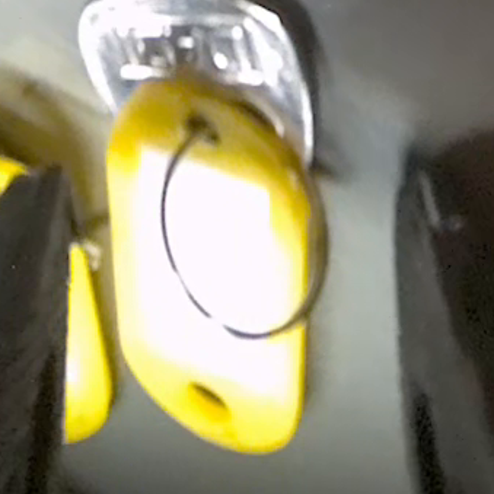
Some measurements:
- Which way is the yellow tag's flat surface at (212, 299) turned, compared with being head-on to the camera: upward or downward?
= down
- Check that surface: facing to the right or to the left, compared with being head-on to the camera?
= left
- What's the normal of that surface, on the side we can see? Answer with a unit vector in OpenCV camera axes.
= (-0.33, 0.68, -0.66)
